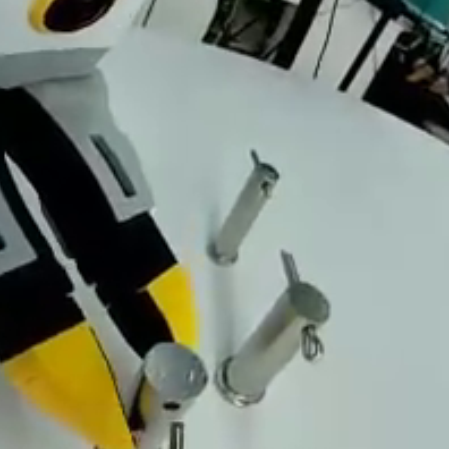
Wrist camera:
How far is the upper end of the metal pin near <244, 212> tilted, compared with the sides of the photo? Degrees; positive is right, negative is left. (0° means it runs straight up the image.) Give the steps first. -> Ends: upper <273, 163>; lower <215, 262>
Result: 30
